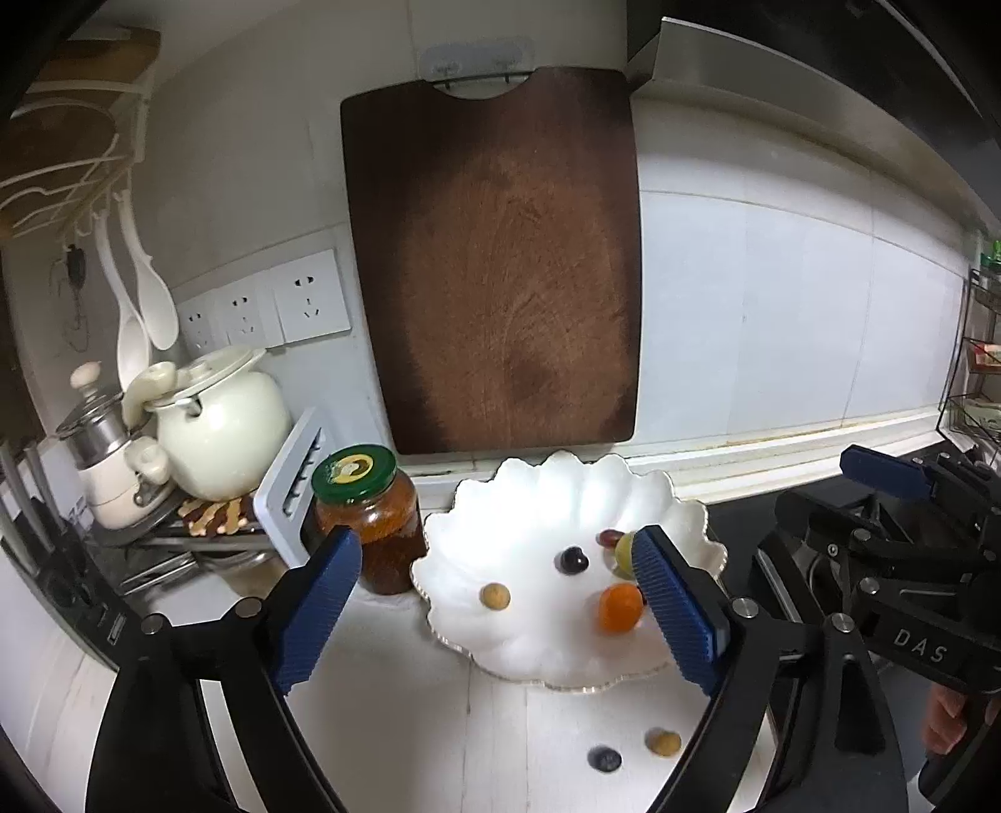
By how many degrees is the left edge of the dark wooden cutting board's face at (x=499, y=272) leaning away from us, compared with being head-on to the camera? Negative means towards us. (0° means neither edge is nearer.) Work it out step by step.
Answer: Normal (right, down, forward): (-0.02, 0.45, -0.89)
Result: 1
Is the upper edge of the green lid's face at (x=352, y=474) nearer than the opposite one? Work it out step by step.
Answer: Normal (right, down, forward): (-0.09, -0.88, -0.47)
Result: nope
